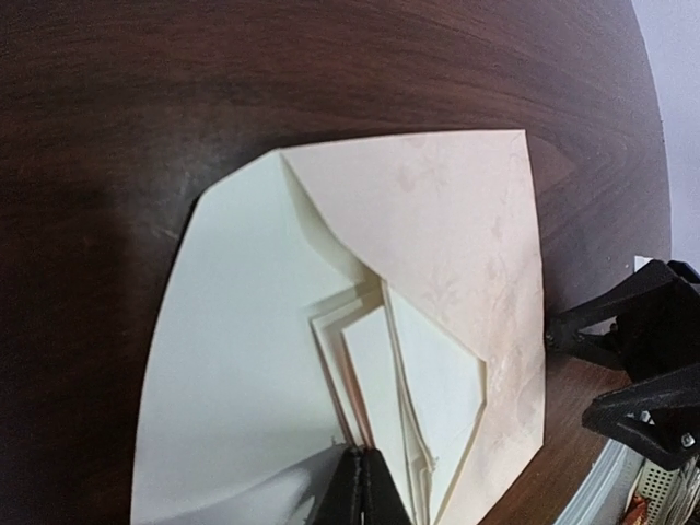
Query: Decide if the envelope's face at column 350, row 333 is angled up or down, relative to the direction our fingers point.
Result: up
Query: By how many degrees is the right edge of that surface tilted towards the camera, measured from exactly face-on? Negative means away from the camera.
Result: -35
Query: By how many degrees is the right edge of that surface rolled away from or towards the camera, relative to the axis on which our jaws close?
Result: away by 36°
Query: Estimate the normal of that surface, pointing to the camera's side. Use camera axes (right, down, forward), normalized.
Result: [0.56, 0.03, -0.83]
